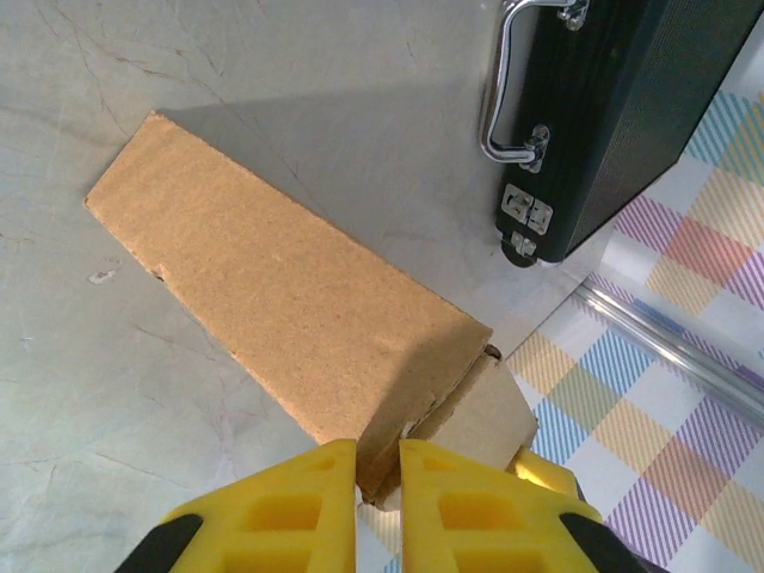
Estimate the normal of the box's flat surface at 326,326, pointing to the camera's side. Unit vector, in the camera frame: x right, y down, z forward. [-0.23, -0.38, -0.90]
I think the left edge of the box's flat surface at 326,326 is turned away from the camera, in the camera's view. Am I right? Yes
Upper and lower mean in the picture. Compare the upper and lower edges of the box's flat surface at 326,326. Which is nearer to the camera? The lower edge
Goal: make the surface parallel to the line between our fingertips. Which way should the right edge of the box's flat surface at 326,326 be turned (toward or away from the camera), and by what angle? Turn it away from the camera by 14°
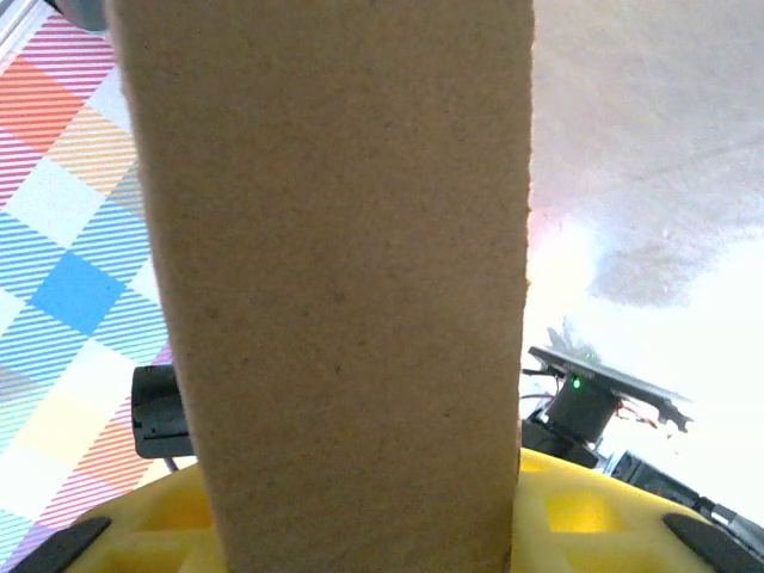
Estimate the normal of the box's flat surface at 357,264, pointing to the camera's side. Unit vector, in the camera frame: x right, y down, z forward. [0.21, 0.24, -0.95]
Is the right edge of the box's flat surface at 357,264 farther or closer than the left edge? Farther
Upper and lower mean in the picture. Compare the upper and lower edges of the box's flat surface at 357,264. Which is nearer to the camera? The upper edge
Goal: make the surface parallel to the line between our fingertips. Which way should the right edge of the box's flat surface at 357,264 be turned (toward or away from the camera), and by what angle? Turn it toward the camera by 12°
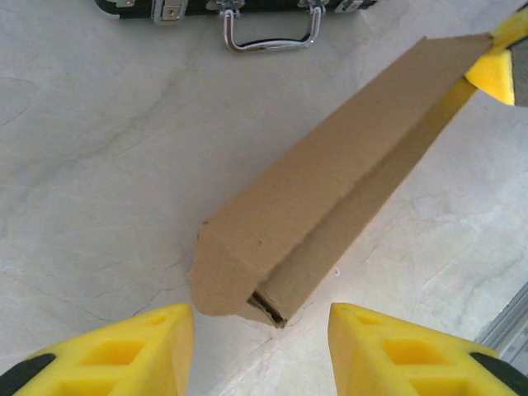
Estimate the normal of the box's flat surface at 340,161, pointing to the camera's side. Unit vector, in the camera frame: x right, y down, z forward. [-0.18, -0.70, -0.69]
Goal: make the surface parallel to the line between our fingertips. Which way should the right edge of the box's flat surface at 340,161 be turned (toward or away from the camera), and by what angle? Turn it away from the camera by 11°
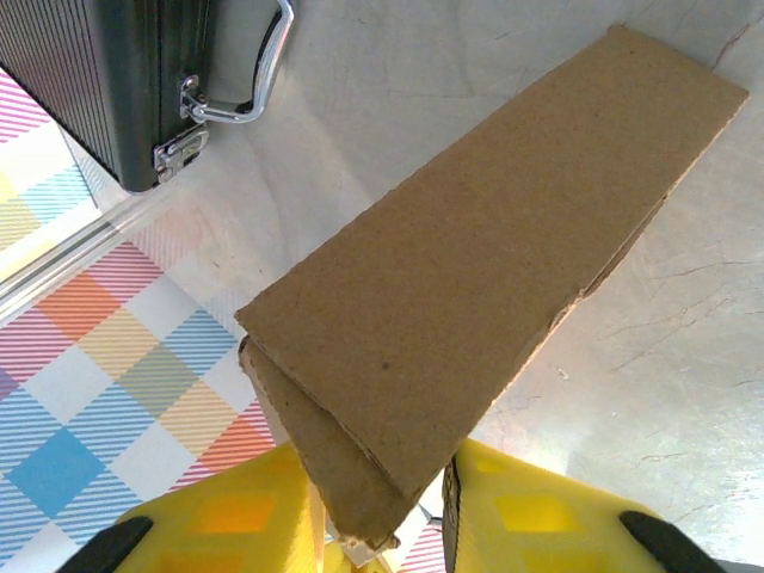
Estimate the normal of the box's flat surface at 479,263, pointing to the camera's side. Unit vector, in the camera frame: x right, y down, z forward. [0.04, -0.48, -0.88]
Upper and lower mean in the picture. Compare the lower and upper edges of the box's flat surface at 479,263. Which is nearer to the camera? The lower edge
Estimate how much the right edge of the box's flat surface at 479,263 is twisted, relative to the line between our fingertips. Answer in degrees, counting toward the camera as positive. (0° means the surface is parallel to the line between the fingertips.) -3
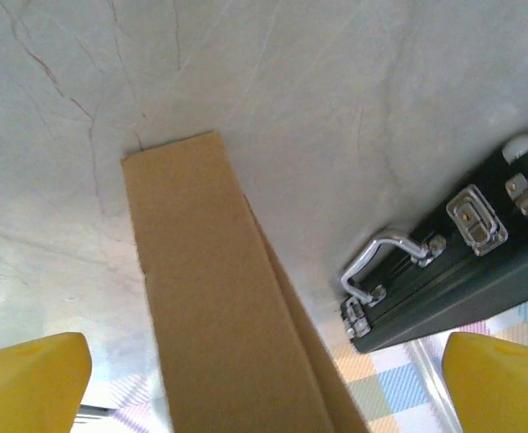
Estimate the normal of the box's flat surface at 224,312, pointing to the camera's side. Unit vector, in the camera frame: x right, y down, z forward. [-0.08, -0.52, -0.85]
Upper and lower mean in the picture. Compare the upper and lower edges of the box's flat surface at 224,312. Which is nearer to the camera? The lower edge
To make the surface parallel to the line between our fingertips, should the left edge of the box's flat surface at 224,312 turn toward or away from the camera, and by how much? Turn it toward the camera by 5°
